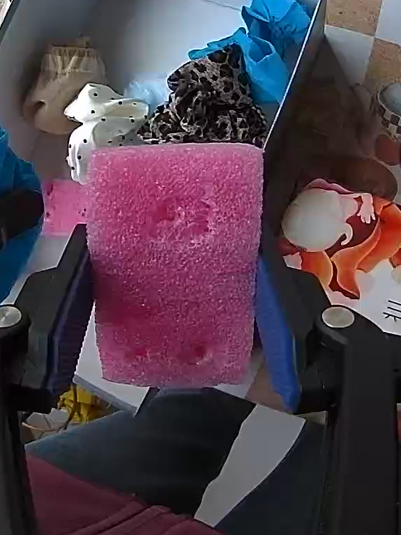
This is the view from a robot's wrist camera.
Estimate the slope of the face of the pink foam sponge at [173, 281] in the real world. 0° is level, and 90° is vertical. 20 degrees
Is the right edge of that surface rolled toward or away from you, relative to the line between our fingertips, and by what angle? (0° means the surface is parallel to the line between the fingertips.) toward by 2 degrees
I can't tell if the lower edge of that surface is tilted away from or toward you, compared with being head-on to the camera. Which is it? away
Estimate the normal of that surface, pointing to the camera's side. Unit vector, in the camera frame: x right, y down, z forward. [0.04, 0.38, -0.92]
